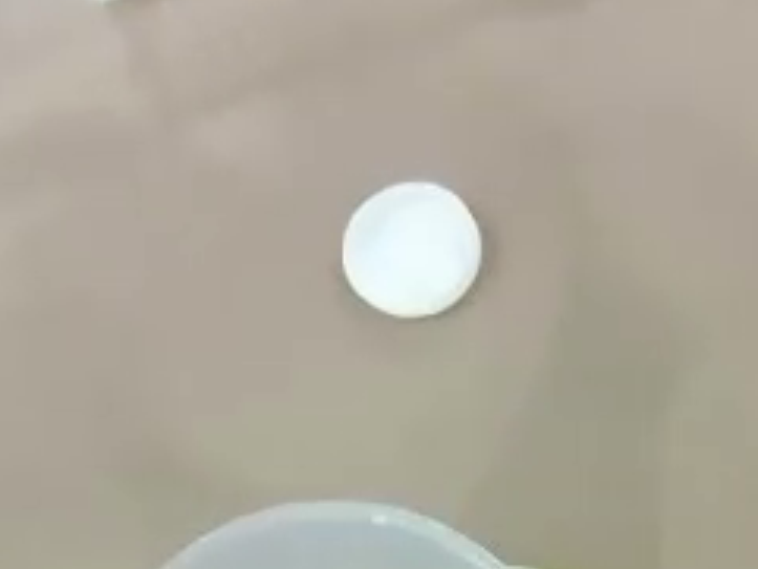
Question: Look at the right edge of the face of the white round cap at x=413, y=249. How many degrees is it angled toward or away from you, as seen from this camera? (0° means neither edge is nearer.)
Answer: 19° toward me

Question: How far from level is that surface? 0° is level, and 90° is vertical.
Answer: 2°

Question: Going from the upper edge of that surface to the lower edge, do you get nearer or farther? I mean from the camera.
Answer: nearer

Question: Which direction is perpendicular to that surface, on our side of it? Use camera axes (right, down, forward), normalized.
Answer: x=-0.33, y=-0.32, z=-0.89

